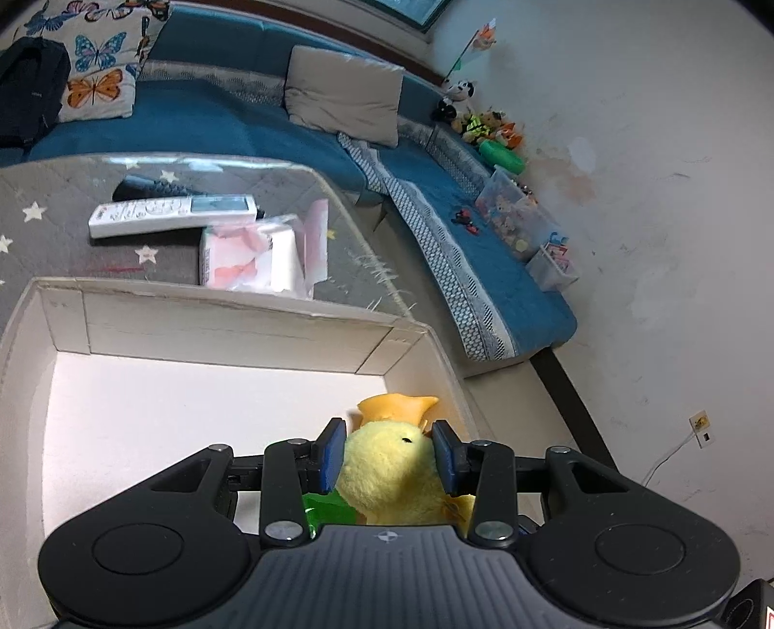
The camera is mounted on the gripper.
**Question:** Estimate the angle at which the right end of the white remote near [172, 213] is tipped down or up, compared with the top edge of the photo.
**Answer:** up by 6 degrees

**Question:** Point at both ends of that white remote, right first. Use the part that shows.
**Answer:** [257, 208] and [88, 225]

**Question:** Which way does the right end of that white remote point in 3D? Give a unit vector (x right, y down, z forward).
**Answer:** (0.86, -0.10, 0.51)

